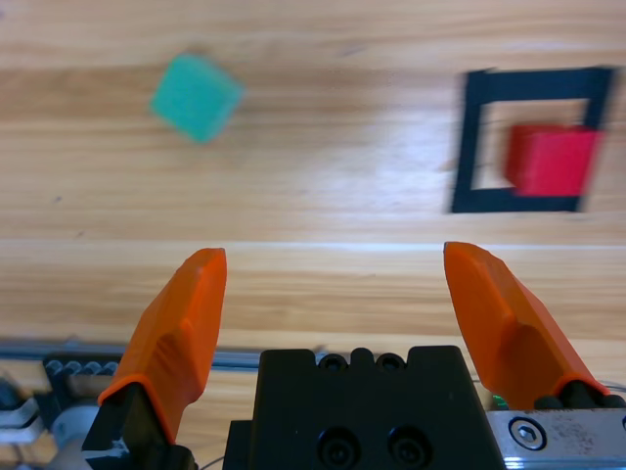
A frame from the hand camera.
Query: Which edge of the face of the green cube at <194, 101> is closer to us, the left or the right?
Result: the right edge
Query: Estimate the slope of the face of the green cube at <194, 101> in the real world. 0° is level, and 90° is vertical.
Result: 0°
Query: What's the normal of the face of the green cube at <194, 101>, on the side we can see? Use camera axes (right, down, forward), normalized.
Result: x=-0.09, y=0.39, z=-0.92
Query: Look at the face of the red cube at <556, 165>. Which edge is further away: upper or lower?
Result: the lower edge
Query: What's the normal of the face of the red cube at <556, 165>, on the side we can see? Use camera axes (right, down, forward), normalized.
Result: x=-0.08, y=0.41, z=-0.91
